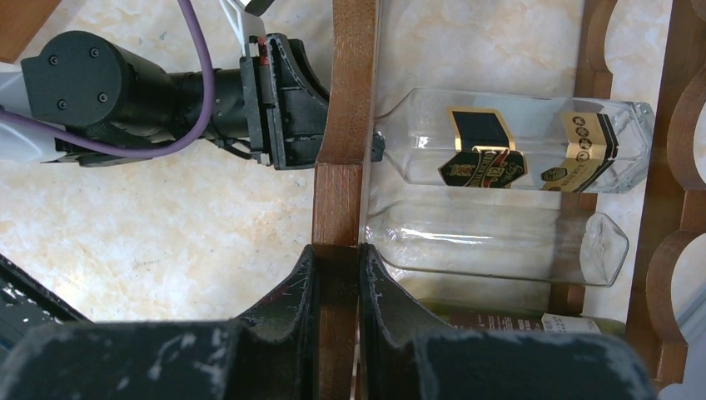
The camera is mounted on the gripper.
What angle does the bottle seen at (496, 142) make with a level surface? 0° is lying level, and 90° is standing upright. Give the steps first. Ends: left (374, 138); right (651, 148)
Axis, right to left (right, down, forward): (-1.00, -0.05, 0.08)
Up: (-0.06, 0.09, -0.99)
Result: 2°
